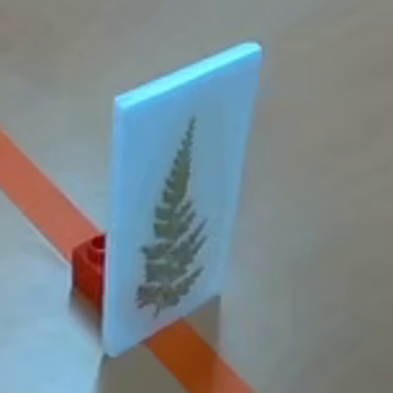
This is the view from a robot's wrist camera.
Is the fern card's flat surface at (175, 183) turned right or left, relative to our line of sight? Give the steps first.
Normal (right, down, forward): [0.69, 0.52, -0.51]
Result: right

